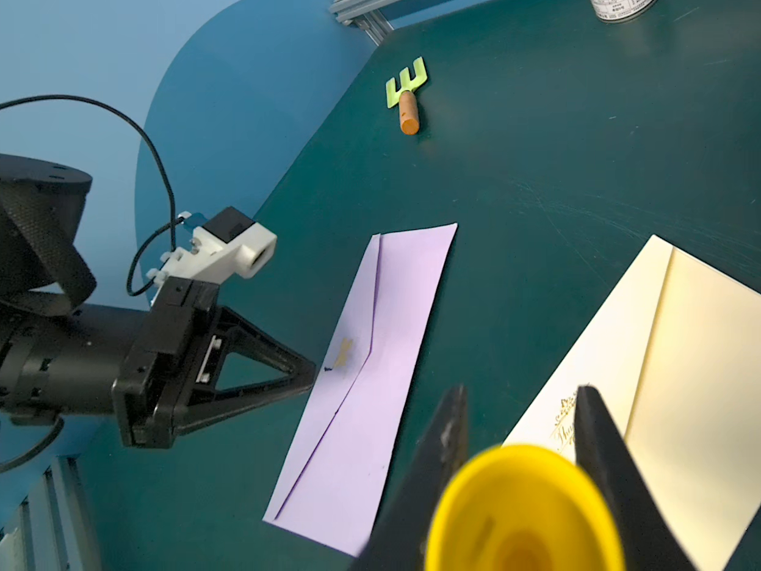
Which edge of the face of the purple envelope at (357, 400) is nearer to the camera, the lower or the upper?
Lower.
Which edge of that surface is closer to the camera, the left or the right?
Right.
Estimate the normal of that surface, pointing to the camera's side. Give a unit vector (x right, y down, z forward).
x=-0.66, y=-0.46, z=-0.59
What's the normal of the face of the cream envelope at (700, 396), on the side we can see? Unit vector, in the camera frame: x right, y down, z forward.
x=-0.66, y=-0.46, z=-0.60
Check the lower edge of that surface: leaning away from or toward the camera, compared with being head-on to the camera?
Toward.
